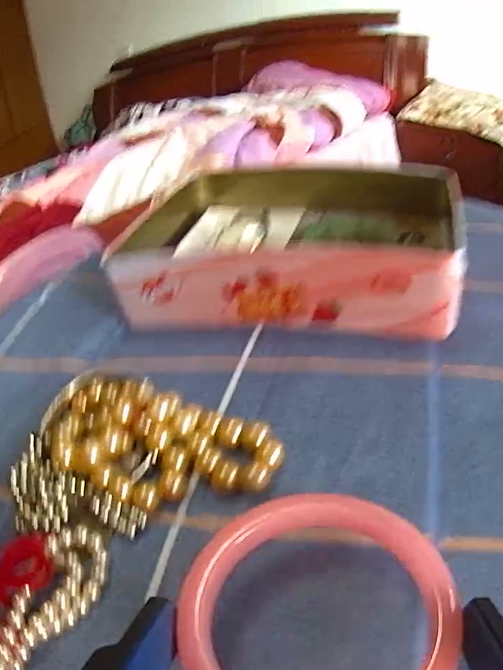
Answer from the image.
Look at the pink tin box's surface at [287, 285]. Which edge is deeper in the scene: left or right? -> left
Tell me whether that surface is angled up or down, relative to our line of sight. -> down
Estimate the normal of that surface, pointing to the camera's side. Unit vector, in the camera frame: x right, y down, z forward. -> x=-0.30, y=0.56, z=-0.78
